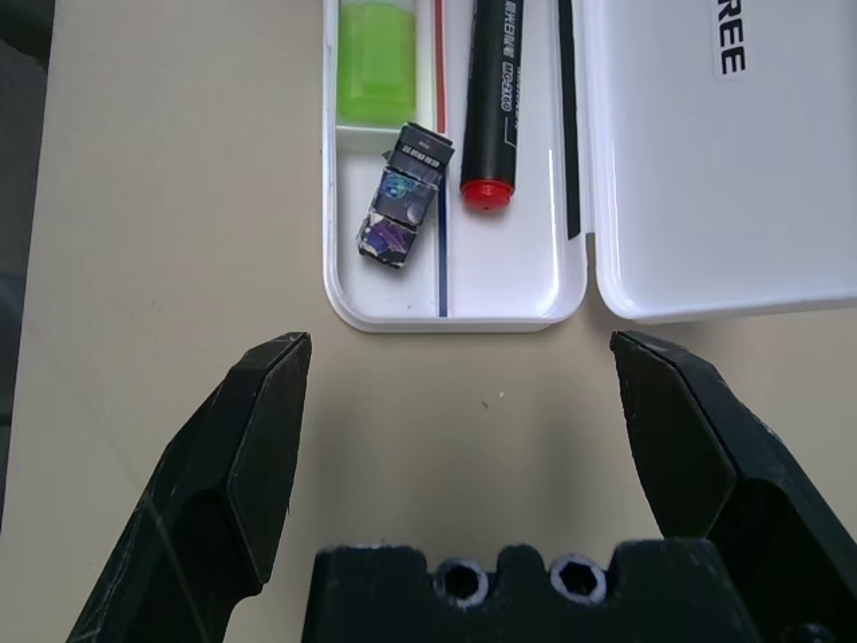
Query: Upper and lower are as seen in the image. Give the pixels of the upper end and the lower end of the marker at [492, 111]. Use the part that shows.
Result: [501, 0] and [484, 209]
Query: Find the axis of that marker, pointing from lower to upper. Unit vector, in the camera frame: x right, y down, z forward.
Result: x=0.09, y=-0.99, z=0.09
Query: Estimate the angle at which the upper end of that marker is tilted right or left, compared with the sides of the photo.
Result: right by 5 degrees
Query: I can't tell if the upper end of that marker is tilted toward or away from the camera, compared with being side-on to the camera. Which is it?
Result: away
